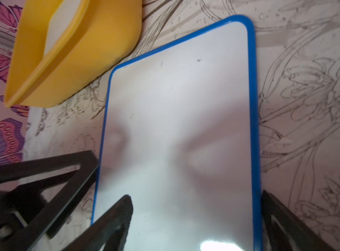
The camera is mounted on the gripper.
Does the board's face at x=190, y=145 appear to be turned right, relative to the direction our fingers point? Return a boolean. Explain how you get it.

Normal (right, down, forward): (-0.65, -0.14, -0.75)
Fingers: (0.17, -0.46, 0.87)
Result: false

